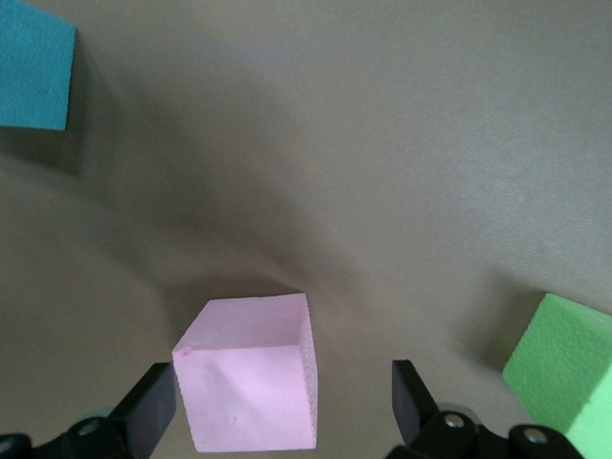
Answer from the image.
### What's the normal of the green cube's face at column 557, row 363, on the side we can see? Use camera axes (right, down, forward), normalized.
(-0.94, -0.34, 0.04)

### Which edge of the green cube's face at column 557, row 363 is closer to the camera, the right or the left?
right

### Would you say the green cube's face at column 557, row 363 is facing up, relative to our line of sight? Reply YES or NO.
YES

